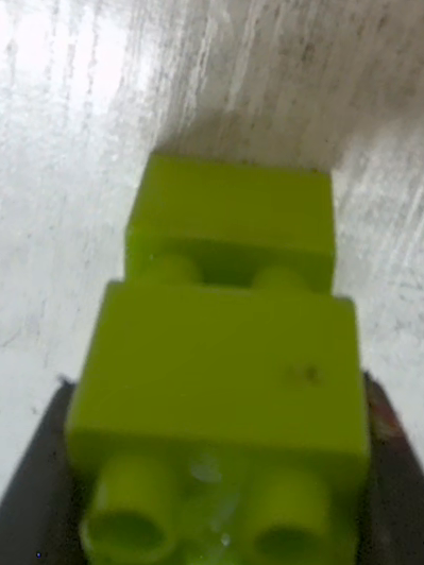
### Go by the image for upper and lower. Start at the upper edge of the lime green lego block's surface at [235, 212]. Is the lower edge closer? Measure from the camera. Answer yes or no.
Yes

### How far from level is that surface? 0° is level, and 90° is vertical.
90°

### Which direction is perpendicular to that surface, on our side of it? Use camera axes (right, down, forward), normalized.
x=0.09, y=-0.75, z=-0.66

